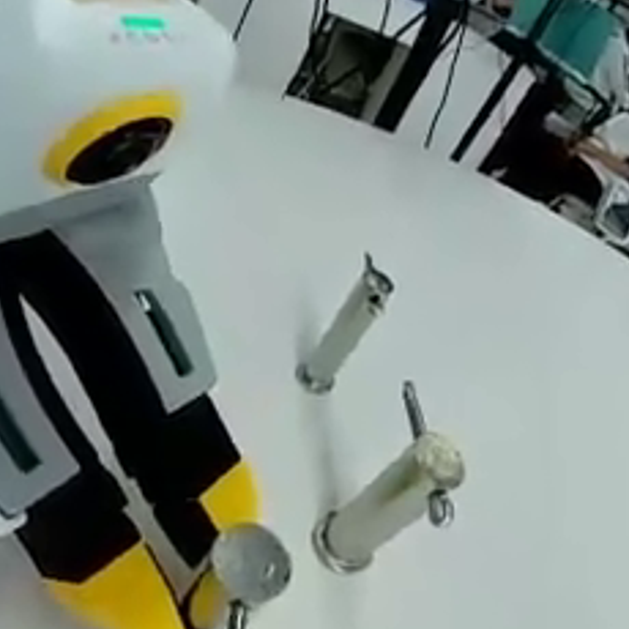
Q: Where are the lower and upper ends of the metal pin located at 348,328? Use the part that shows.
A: 307,388 and 388,267
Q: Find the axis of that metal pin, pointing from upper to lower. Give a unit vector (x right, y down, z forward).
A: (-0.41, 0.69, 0.59)
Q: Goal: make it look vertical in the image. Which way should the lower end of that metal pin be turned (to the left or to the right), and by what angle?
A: turn it right by 34°
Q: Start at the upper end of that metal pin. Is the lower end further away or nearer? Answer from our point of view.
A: further away
